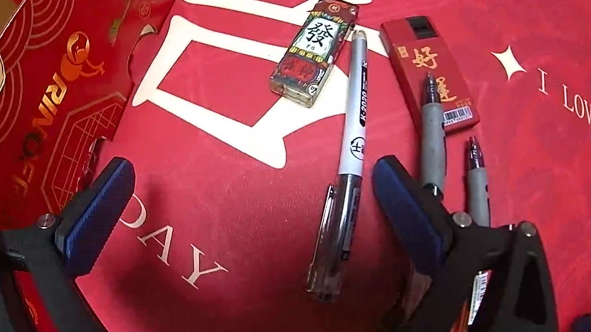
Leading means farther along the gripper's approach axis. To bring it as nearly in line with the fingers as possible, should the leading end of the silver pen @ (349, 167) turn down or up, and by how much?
turn it 45 deg down
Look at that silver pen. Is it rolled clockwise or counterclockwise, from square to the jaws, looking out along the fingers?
clockwise
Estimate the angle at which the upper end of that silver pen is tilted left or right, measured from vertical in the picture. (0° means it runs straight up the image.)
9 deg right
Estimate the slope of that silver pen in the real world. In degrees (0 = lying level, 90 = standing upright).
1 deg
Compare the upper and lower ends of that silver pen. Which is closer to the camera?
lower
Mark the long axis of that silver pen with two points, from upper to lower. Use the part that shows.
(361, 30) and (320, 300)
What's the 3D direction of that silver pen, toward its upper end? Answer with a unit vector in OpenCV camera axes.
x=0.20, y=-0.95, z=0.24
